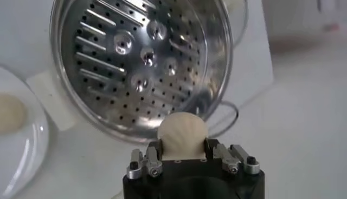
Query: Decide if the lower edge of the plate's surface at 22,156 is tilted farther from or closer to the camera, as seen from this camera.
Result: Farther from the camera
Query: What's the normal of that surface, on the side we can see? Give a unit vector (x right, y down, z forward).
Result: [0.42, 0.14, -0.90]
